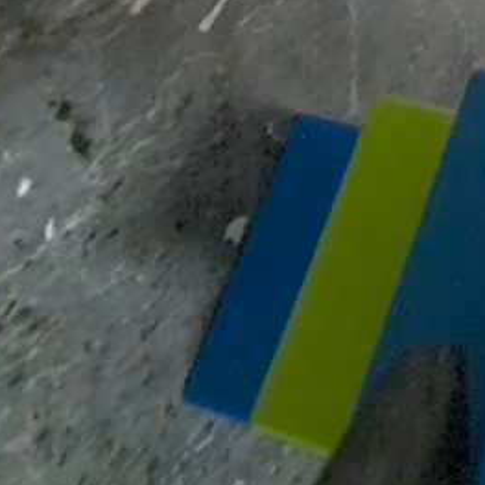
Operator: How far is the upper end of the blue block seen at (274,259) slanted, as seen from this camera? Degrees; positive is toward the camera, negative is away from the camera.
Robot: -1
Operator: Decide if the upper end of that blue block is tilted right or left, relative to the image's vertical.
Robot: Right.
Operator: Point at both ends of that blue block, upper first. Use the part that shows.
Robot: (330,119) and (212,413)
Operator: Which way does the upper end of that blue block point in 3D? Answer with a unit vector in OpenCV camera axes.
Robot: (0.37, -0.93, 0.03)
